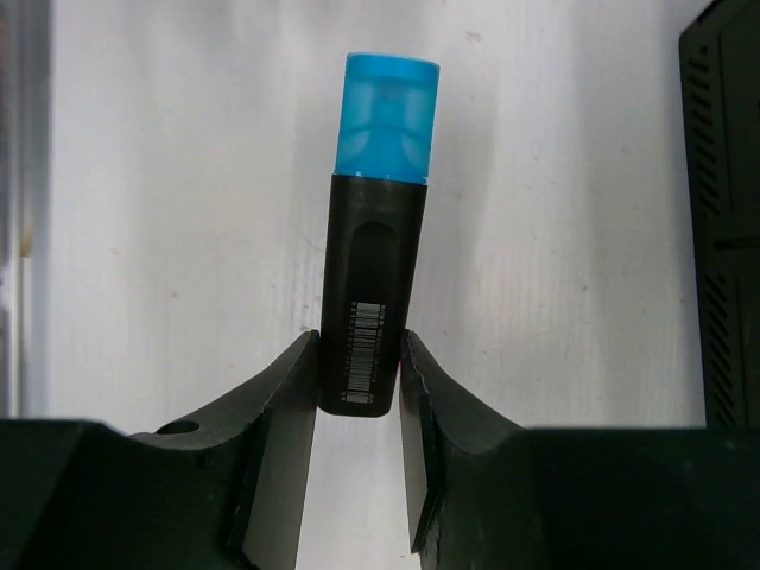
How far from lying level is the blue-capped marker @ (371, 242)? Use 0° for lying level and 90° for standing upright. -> 11 degrees
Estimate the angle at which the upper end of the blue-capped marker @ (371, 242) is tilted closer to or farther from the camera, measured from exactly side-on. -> closer by 10 degrees
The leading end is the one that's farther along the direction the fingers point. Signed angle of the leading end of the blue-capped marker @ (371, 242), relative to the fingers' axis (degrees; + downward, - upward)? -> -54
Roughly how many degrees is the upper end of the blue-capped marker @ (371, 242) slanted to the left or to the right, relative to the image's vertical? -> right by 7 degrees
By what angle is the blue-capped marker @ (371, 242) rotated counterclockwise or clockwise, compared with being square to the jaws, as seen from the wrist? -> CW by 8 degrees
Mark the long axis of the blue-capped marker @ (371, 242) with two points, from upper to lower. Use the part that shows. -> (393, 56) and (352, 415)
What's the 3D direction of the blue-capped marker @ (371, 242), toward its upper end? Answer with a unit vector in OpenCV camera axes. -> (0.12, -0.96, -0.24)
